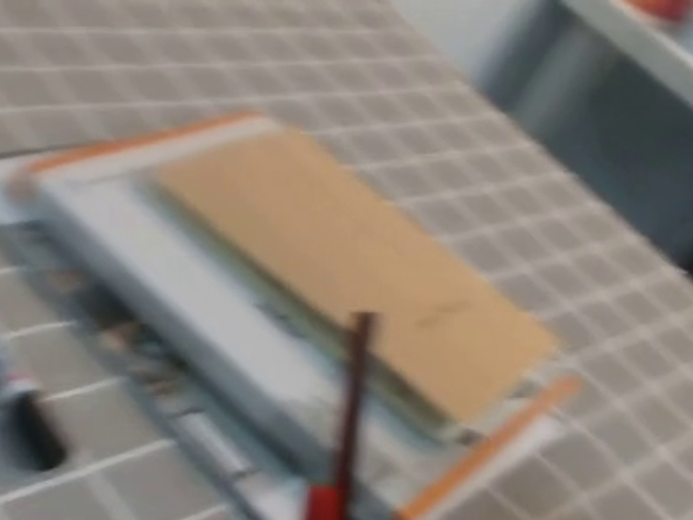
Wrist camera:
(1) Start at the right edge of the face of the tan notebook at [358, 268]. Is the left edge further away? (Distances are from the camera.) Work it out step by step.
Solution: Normal (right, down, forward): [0.44, -0.76, -0.48]
Result: No.
